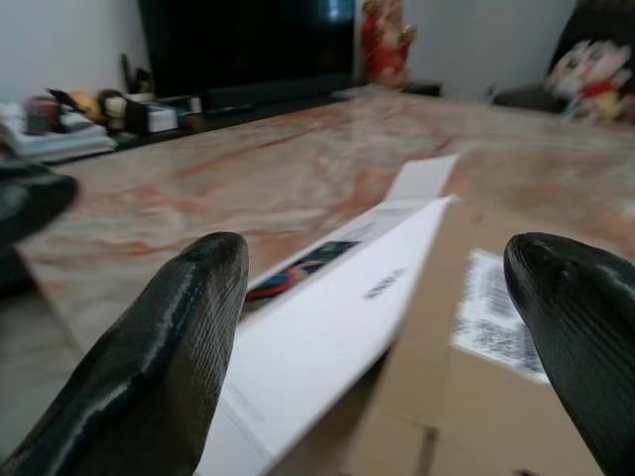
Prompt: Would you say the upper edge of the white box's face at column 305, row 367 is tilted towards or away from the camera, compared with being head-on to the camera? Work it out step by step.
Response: Normal (right, down, forward): (0.07, -0.87, -0.49)
Result: Away

